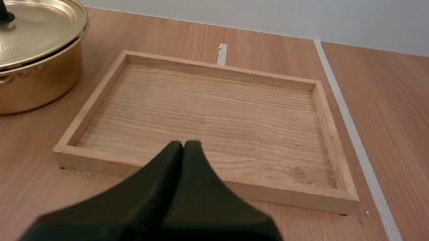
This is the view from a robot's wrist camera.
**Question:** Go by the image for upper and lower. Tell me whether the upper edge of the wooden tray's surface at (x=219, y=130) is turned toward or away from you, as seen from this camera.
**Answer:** away from me

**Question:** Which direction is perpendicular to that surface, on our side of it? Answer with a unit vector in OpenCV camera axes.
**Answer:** [0.11, -0.65, -0.75]

